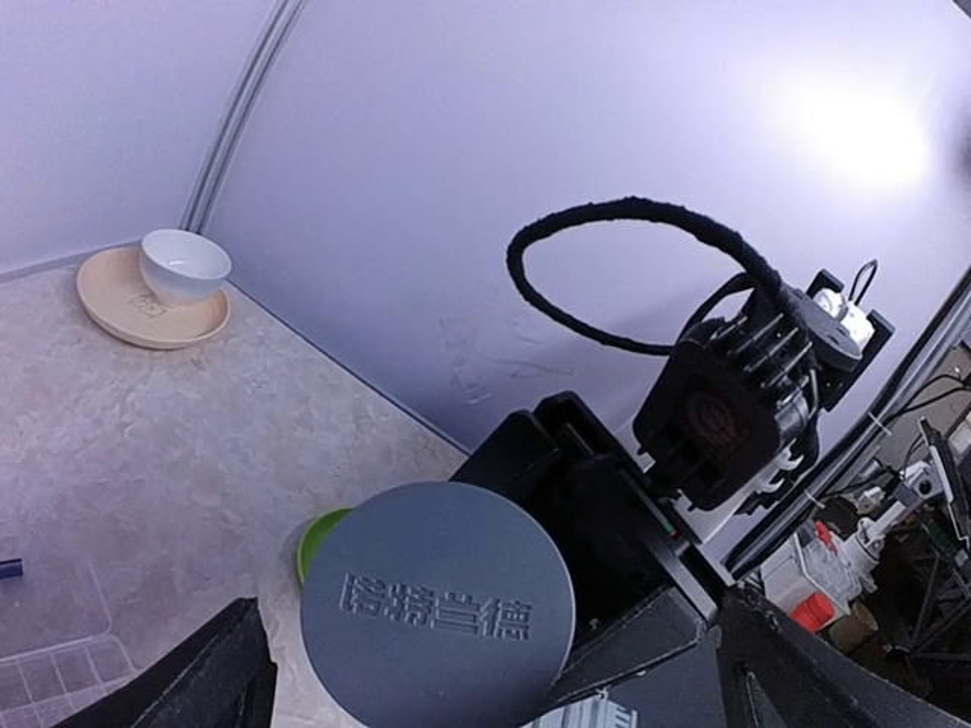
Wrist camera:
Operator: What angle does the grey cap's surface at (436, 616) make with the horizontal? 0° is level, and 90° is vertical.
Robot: 44°
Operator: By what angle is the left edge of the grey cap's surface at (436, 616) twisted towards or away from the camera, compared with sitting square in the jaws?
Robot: 2° towards
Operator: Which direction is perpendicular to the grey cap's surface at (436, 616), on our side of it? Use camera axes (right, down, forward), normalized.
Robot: [0.02, -0.48, -0.88]
